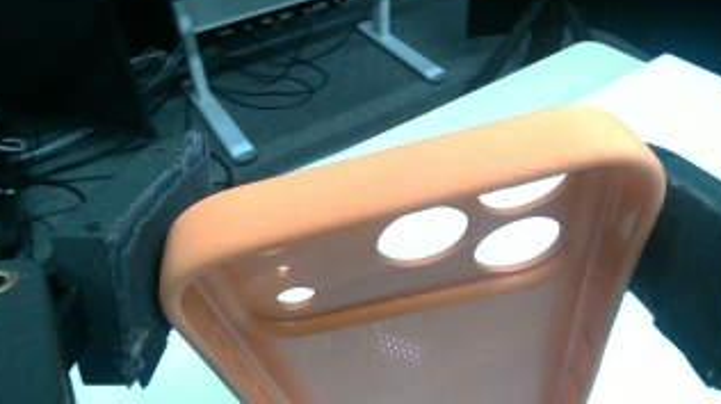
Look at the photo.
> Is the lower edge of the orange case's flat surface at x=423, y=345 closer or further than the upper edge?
Further.
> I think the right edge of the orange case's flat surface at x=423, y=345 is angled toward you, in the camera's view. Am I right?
No.
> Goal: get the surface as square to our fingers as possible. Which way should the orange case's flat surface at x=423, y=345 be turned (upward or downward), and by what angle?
Turn it up by 22 degrees.
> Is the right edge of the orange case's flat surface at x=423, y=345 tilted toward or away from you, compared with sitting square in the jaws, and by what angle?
Away by 5 degrees.
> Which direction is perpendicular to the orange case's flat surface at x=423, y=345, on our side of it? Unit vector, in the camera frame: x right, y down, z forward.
[0.09, 0.74, -0.67]
